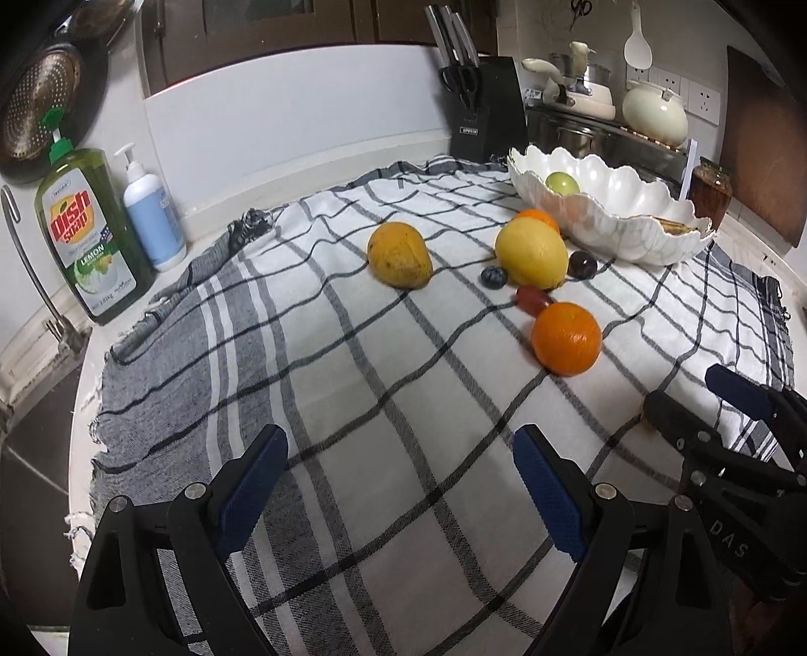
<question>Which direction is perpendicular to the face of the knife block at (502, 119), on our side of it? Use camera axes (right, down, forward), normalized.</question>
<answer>x=0.58, y=0.53, z=-0.62</answer>
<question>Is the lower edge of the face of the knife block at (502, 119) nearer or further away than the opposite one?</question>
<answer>Further away</answer>
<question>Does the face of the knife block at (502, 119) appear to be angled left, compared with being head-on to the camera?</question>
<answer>No</answer>
